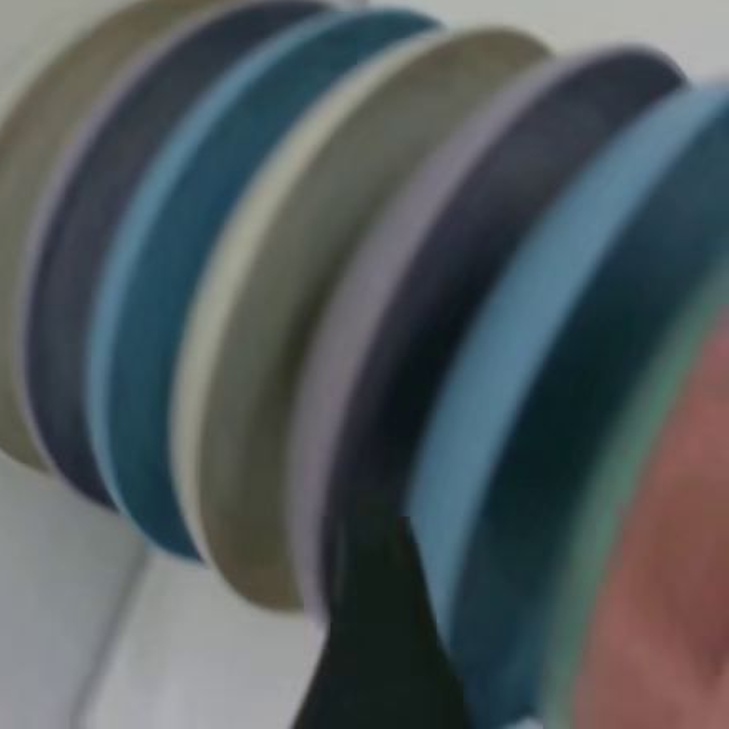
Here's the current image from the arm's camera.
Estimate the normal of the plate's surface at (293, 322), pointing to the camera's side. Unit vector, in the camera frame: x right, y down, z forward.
(0.80, 0.30, -0.52)

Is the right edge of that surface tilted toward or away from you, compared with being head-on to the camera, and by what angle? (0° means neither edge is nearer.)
Away by 53°.

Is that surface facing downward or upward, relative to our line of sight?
Down.

